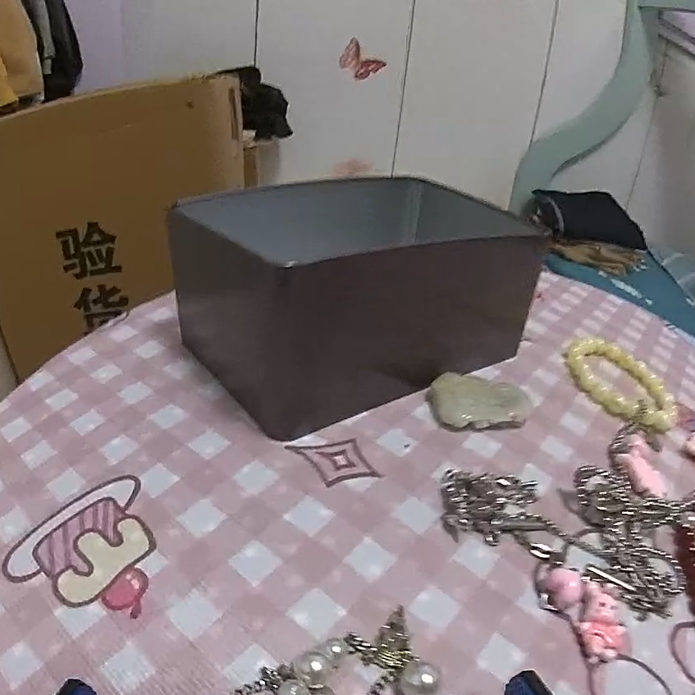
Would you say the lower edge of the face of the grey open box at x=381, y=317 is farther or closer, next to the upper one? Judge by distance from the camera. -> Farther
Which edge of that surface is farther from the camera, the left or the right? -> Right
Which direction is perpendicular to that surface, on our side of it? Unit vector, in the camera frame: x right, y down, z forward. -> x=0.59, y=0.46, z=-0.66
